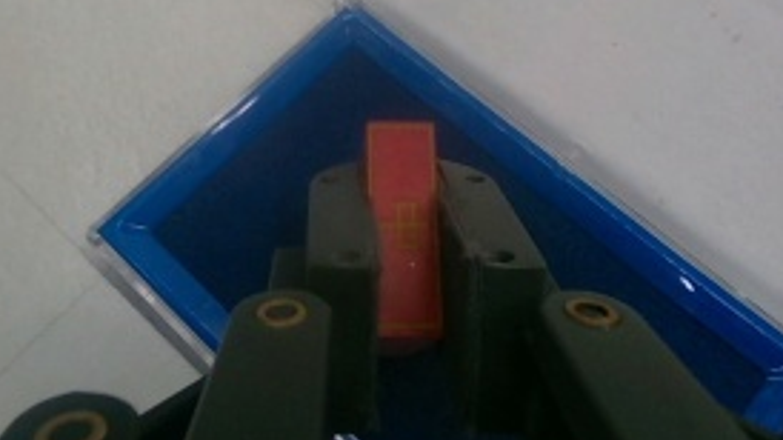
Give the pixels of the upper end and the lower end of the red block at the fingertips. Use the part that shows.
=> [399, 122] and [416, 349]
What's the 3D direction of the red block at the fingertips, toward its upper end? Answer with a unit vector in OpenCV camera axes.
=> [-0.06, -0.94, 0.35]
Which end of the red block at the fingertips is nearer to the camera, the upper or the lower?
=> Lower.
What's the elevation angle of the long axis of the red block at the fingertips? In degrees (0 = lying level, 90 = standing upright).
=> 4 deg.
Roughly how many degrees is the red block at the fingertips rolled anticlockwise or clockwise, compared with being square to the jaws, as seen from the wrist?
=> Anticlockwise by 2 deg.
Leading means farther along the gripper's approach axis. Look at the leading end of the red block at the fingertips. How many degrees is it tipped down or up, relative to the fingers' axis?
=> Up by 48 deg.
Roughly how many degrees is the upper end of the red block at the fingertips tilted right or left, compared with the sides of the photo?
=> Left by 4 deg.
